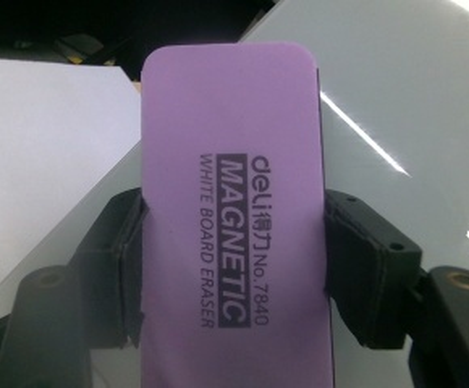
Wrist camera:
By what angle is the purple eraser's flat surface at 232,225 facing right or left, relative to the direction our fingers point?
5 degrees left
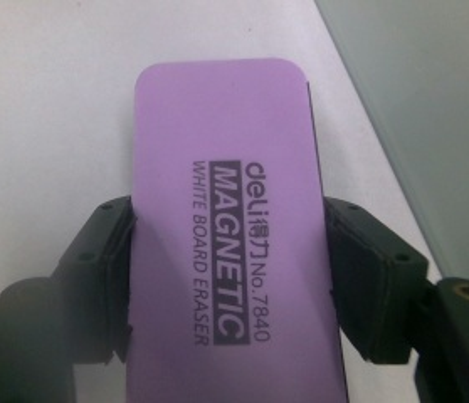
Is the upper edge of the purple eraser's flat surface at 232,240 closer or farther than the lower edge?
farther
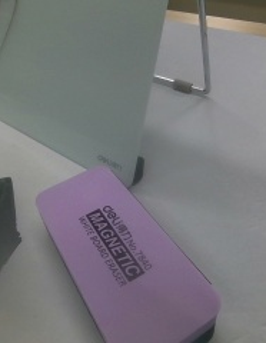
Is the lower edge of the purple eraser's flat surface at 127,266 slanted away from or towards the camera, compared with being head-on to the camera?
towards the camera
